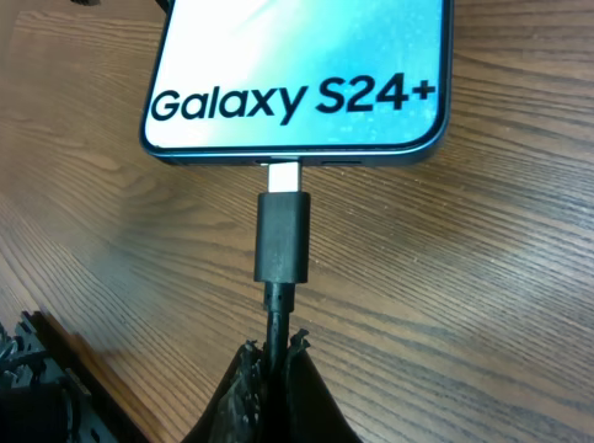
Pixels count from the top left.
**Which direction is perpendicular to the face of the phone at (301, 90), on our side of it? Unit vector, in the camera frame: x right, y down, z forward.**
x=-0.27, y=-0.27, z=-0.92

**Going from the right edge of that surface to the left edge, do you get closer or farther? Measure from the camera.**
farther

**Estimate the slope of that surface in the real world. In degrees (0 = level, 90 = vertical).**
17°

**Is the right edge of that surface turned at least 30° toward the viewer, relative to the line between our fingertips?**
nope

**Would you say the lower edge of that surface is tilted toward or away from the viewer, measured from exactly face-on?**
toward the viewer

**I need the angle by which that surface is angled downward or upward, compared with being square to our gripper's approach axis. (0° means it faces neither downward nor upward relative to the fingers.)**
upward by 41°

